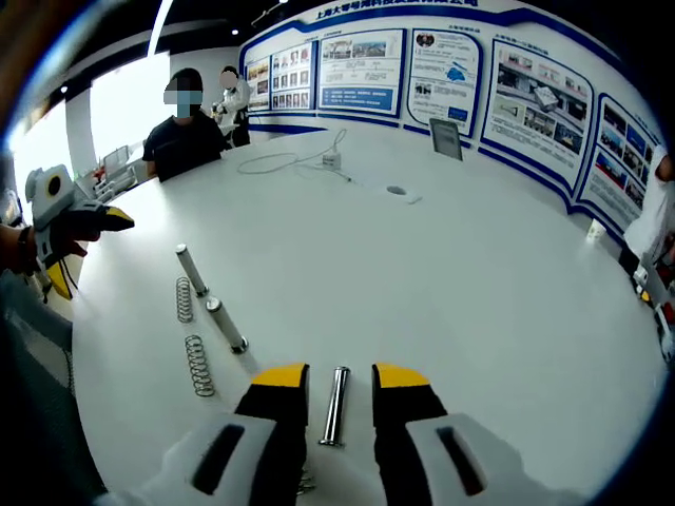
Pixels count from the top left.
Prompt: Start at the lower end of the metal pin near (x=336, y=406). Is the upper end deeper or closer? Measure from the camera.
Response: Deeper

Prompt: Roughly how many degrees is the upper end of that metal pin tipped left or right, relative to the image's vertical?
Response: Right by 9 degrees

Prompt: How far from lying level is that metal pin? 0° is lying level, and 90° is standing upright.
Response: 4 degrees

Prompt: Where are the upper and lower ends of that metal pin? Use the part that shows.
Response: (x=342, y=366) and (x=330, y=446)

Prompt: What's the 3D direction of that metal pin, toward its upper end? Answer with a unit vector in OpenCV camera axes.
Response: [0.14, -0.56, 0.82]

